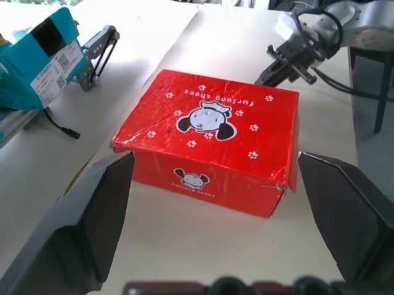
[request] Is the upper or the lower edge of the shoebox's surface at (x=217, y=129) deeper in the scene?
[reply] the upper edge
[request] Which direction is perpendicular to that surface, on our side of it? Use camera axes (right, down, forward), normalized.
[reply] (-0.04, -0.60, -0.80)
